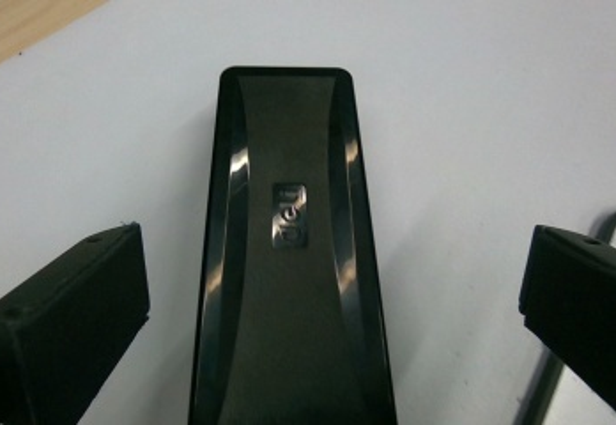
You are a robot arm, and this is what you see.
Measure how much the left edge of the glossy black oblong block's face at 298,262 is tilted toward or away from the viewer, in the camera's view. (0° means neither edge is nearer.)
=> 2 degrees toward
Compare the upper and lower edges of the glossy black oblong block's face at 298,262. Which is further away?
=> Upper
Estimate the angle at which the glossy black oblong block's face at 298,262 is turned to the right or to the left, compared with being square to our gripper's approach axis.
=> 3 degrees right
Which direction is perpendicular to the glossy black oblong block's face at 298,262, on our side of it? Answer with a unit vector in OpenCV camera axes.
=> [0.06, -0.44, -0.89]
